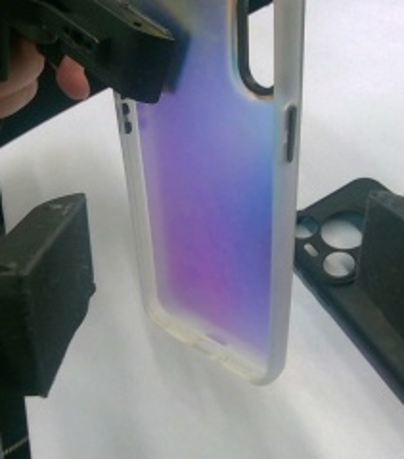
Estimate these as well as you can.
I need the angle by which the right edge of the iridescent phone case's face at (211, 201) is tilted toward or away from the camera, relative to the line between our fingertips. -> Toward by 39°.
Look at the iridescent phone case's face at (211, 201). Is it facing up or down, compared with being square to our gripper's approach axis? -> Down.
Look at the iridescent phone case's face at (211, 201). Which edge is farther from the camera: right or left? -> Left.
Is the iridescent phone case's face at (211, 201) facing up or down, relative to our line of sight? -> Down.
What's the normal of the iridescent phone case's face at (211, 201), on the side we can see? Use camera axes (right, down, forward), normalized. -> [-0.62, 0.44, -0.65]
